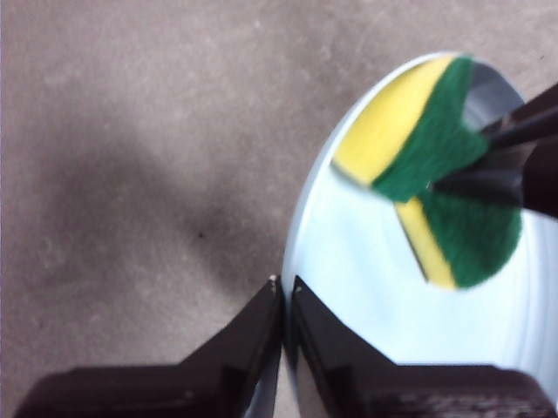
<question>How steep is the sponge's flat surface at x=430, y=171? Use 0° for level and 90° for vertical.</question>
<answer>31 degrees</answer>
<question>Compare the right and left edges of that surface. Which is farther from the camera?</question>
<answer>the right edge</answer>
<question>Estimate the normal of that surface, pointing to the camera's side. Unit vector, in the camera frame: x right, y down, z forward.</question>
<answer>x=0.29, y=0.18, z=-0.94</answer>
